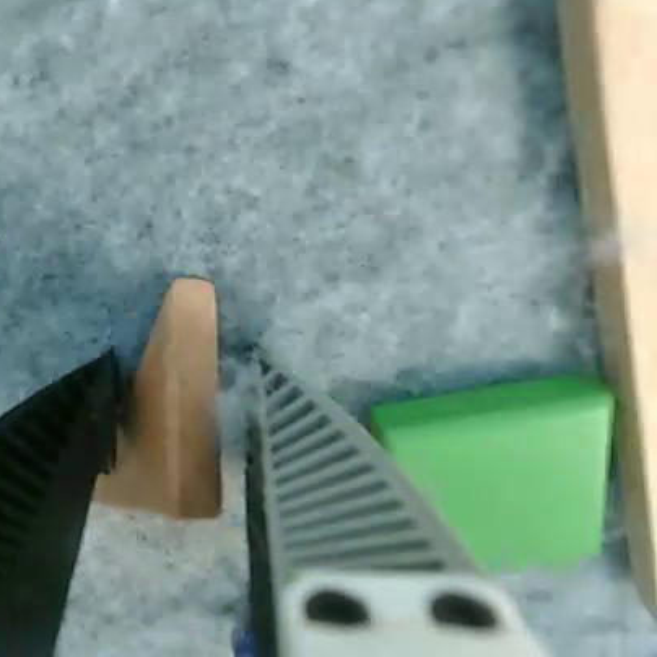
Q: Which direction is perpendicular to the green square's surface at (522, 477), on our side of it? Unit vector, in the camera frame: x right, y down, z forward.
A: x=0.25, y=0.50, z=-0.83
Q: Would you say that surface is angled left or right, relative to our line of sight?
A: Right.
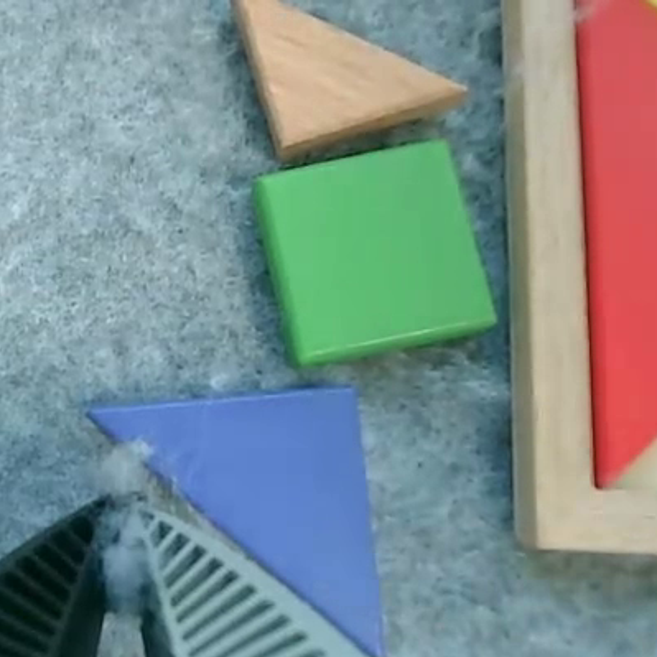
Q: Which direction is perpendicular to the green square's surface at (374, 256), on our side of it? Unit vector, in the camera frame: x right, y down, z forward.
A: x=0.19, y=-0.22, z=-0.96
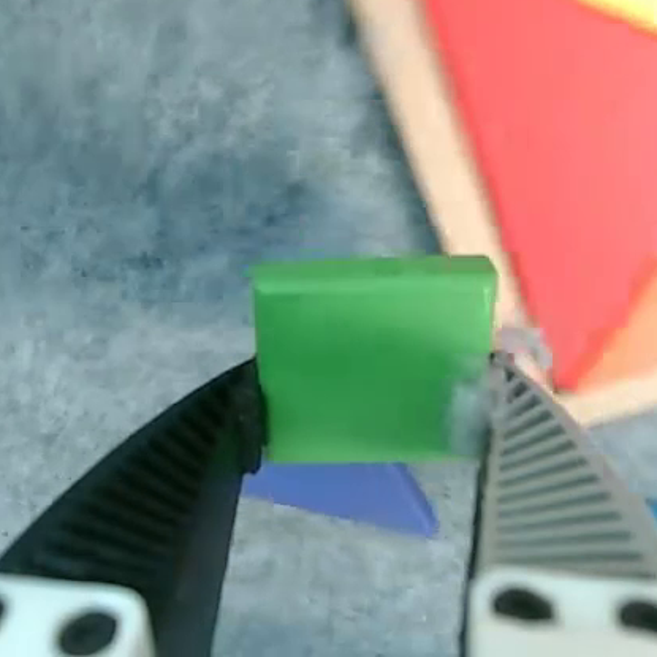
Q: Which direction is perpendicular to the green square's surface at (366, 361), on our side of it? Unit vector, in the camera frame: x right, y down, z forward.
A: x=-0.02, y=0.44, z=-0.90
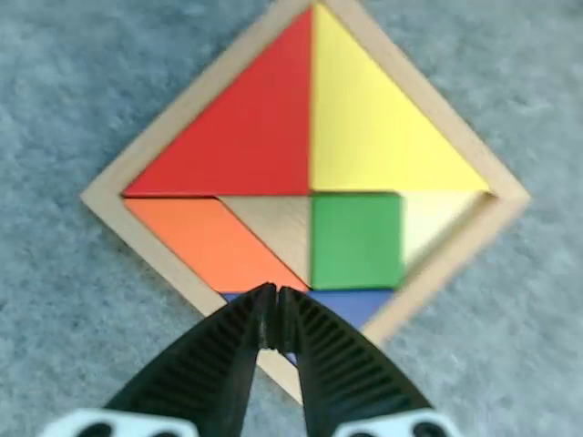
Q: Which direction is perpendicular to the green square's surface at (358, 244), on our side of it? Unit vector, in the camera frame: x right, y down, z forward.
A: x=0.04, y=0.09, z=-0.99
